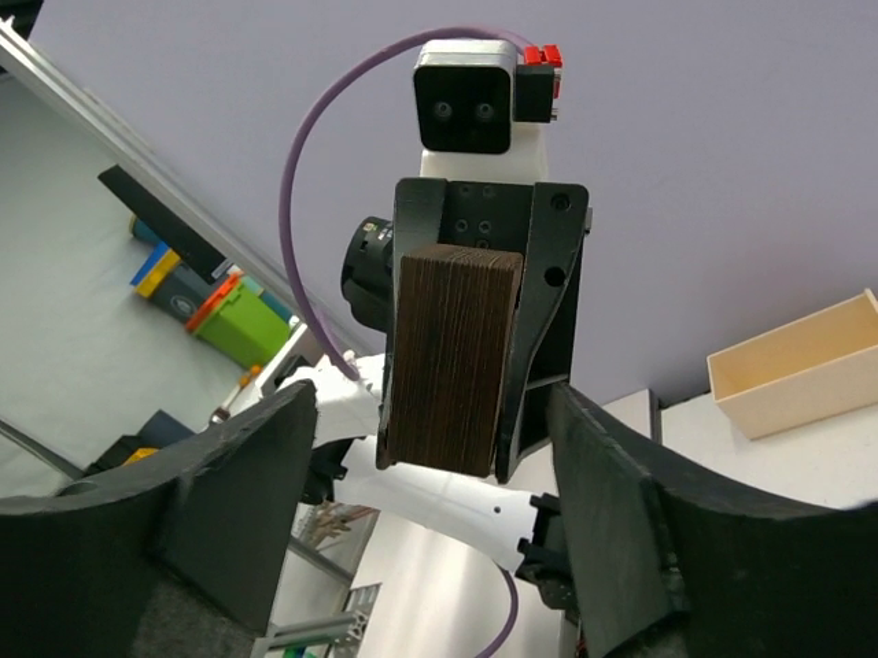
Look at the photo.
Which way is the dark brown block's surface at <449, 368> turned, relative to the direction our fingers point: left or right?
left
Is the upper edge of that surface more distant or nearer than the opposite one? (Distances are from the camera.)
nearer
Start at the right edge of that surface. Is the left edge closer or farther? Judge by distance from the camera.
farther
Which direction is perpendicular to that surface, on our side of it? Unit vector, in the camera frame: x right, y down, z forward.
[-0.17, 0.24, -0.96]
